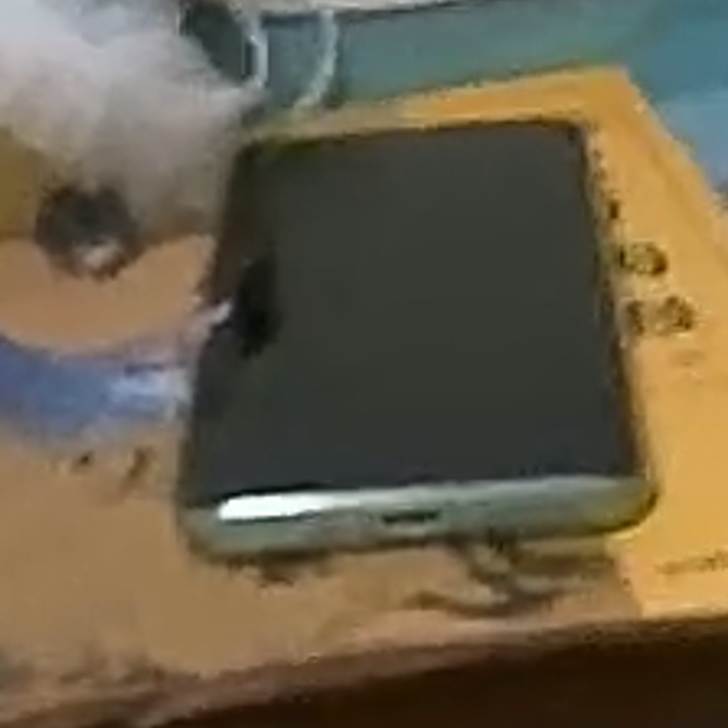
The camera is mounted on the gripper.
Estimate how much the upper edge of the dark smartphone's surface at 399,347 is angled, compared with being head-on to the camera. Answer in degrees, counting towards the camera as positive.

-65

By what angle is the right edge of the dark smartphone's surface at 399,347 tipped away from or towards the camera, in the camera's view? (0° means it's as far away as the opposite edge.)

4° towards

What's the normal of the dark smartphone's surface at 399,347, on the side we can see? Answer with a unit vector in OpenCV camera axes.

[-0.04, -0.90, -0.44]

